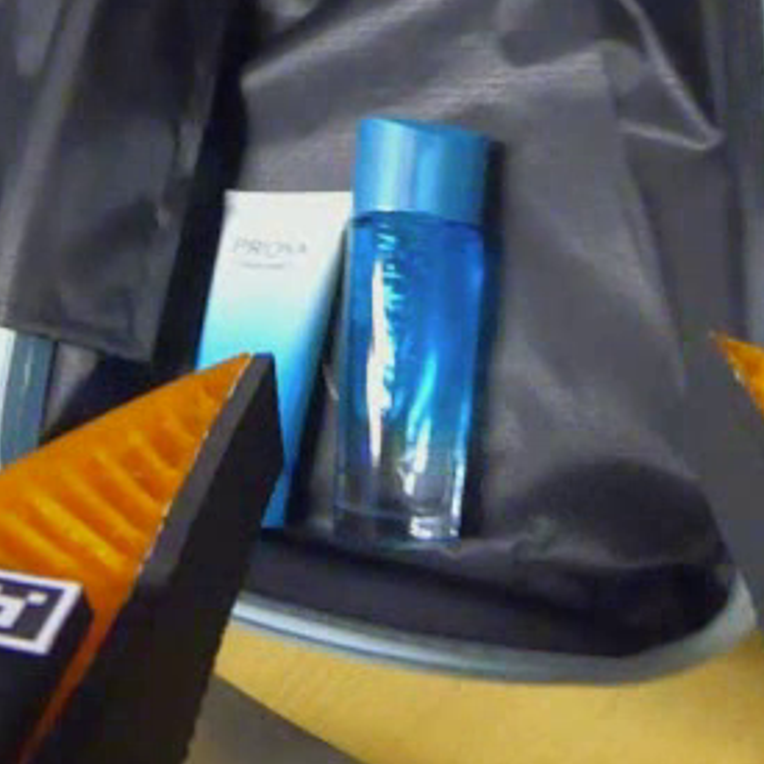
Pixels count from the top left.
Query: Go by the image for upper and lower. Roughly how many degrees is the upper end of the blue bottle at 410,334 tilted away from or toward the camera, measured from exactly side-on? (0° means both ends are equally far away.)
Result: Toward by 1°.
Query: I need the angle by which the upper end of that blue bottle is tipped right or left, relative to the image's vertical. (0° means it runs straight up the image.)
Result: Right by 5°.
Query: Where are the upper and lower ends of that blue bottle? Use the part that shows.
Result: 431,122 and 390,544
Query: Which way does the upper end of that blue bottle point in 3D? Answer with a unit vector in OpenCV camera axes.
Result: x=0.09, y=-0.99, z=-0.08
